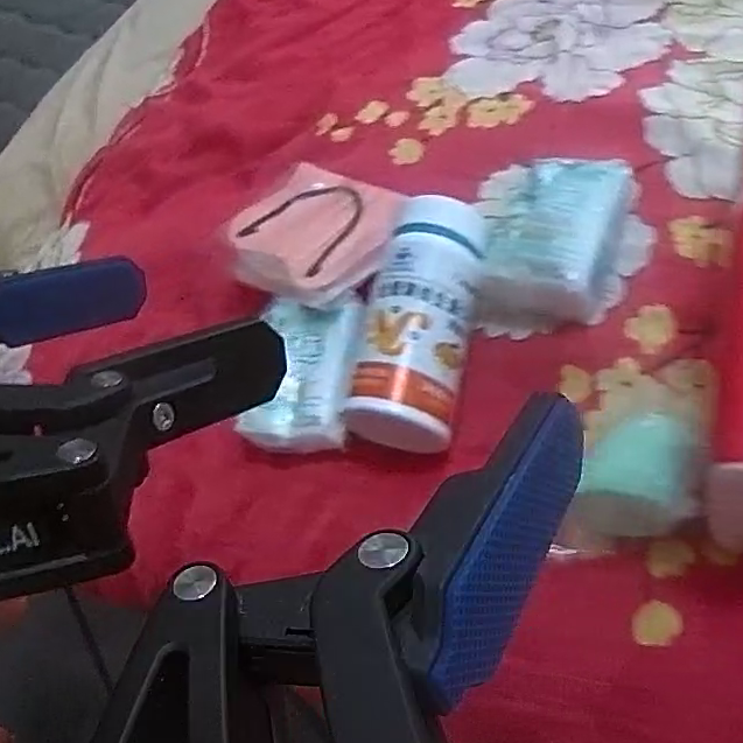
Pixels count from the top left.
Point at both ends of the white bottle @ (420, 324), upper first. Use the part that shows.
(451, 198) and (397, 451)
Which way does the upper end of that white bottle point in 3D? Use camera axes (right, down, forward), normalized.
(0.23, -0.91, 0.35)
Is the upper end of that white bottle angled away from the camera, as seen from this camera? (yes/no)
yes
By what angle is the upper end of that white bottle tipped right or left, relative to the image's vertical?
right by 12 degrees
